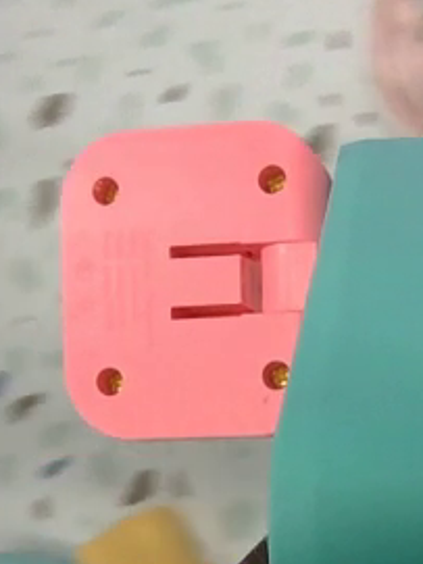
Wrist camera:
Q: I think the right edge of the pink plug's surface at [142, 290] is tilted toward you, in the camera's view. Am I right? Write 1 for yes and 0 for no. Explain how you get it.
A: Normal (right, down, forward): [-0.39, -0.15, -0.91]
Result: 1
